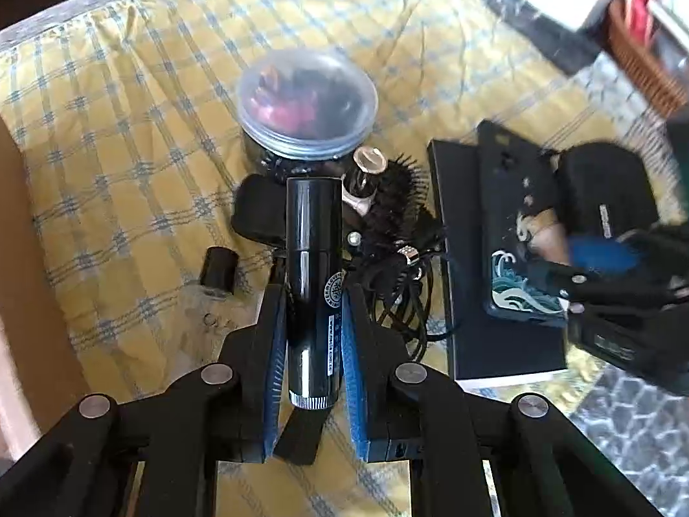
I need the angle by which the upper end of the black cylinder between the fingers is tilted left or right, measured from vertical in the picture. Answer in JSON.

{"direction": "none", "degrees": 0}

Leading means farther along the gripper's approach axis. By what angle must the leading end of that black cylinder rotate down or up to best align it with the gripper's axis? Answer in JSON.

{"turn": "down", "degrees": 73}

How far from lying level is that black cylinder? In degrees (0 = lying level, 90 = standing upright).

29°

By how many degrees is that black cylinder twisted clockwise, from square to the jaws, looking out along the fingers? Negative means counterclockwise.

0

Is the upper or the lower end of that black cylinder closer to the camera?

The upper end

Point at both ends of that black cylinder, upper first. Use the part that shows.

(314, 177) and (313, 409)

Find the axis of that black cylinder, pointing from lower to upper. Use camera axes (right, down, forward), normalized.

x=0.00, y=-0.99, z=-0.12

